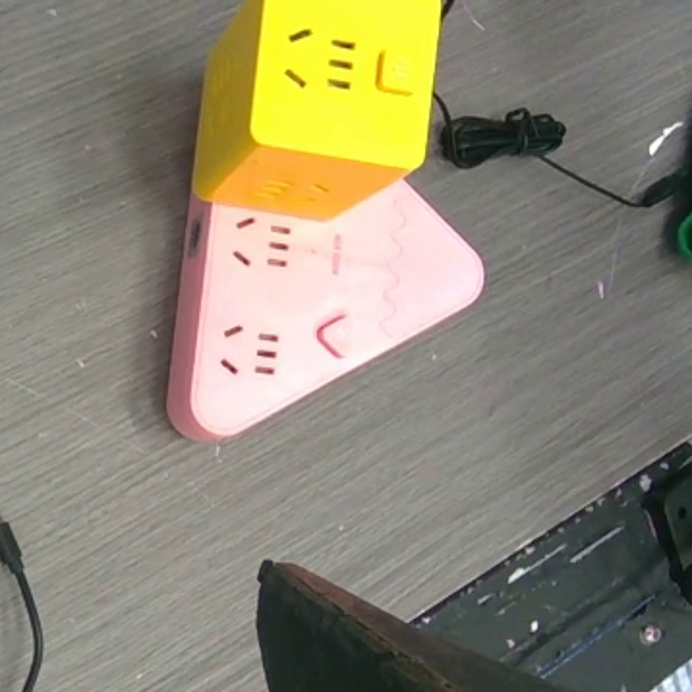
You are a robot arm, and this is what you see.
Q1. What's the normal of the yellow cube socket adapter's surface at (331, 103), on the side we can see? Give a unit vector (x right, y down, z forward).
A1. [0.46, -0.10, -0.88]

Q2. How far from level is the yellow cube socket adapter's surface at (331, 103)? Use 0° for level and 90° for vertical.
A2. 12 degrees

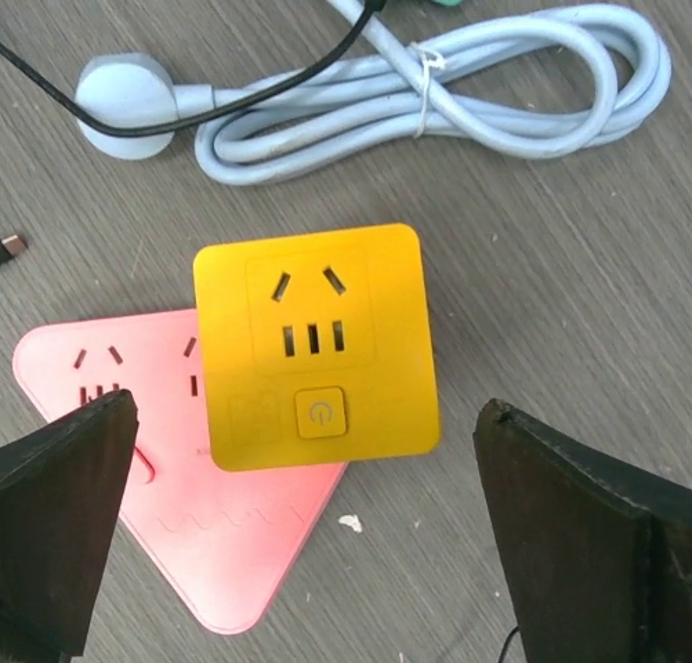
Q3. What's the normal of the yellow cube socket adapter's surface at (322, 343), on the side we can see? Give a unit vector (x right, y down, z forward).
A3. [-0.01, -0.05, -1.00]

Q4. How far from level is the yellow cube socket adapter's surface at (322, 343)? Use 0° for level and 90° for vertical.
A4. 6 degrees

